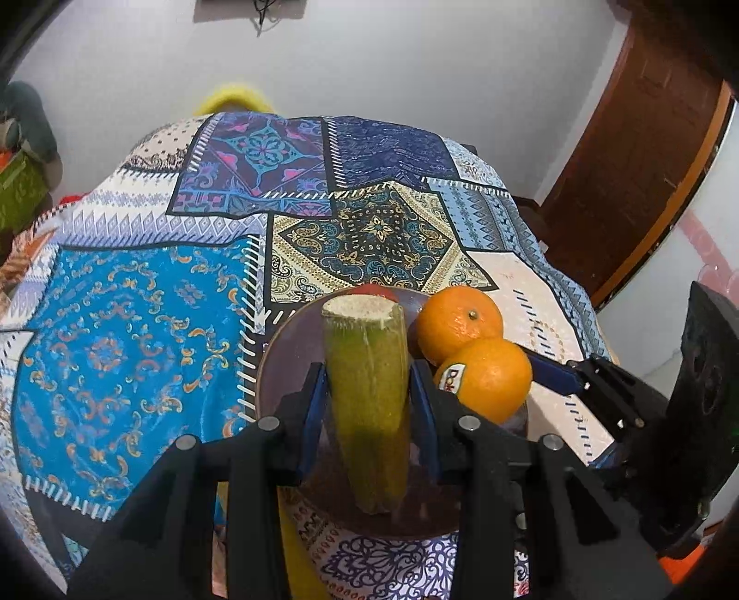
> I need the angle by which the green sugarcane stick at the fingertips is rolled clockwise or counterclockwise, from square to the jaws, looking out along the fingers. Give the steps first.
Ends: upper (359, 294); lower (378, 513)
Axis, lower to upper (right, down, forward): (-0.07, -0.98, -0.19)
Fingers: (-0.01, -0.27, 0.96)
Result: counterclockwise by 4°
